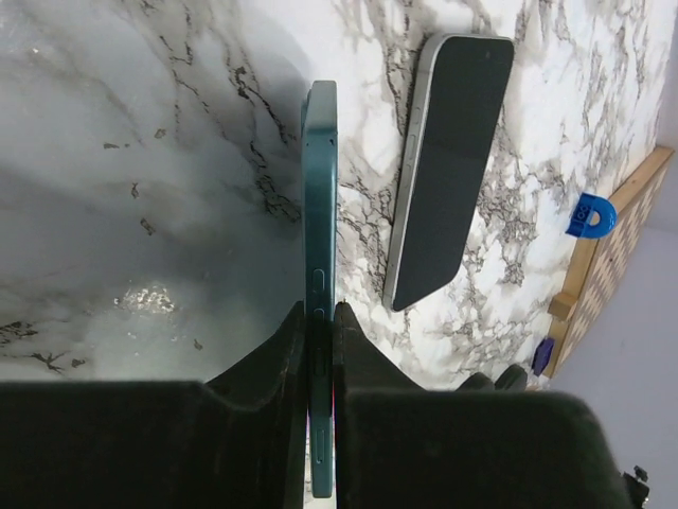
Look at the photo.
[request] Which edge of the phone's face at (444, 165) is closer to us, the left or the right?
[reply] The left edge.
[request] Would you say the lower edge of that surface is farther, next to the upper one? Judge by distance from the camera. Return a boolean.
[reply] True
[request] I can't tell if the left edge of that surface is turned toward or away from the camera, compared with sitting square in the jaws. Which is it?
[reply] Toward the camera.
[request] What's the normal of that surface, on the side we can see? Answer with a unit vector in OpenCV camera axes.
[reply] [0.67, 0.41, -0.63]
